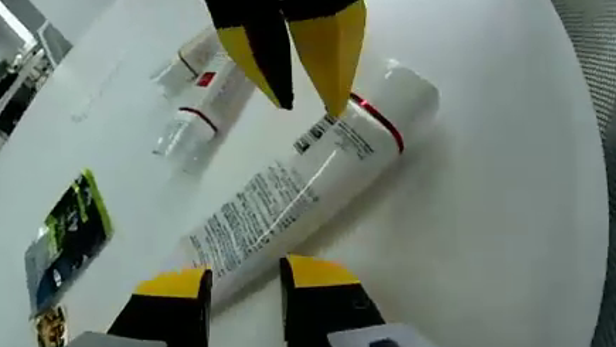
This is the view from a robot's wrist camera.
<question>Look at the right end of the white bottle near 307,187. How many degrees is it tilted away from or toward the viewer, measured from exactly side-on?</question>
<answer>Toward the viewer by 6 degrees.</answer>
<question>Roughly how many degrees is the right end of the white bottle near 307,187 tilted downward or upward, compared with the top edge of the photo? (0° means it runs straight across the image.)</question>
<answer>Upward by 40 degrees.</answer>
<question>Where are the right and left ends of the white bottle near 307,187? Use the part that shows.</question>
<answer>425,76 and 177,283</answer>
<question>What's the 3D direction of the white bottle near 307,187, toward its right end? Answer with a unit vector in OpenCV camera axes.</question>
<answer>x=0.76, y=-0.64, z=-0.05</answer>
